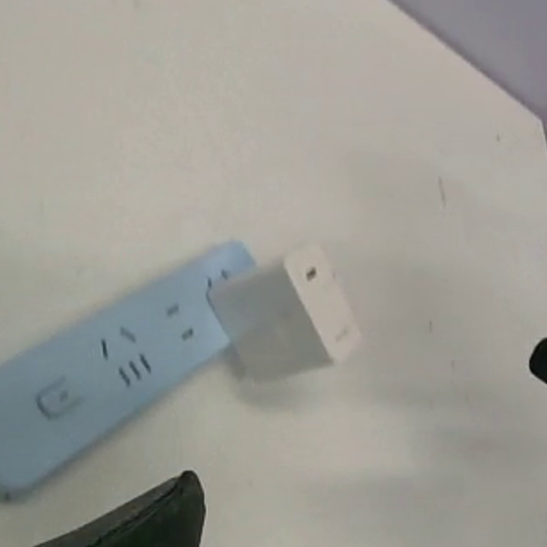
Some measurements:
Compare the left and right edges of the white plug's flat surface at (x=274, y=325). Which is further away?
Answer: left
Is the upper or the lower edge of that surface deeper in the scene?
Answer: lower
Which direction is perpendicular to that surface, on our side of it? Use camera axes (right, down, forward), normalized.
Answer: (-0.59, 0.37, -0.72)
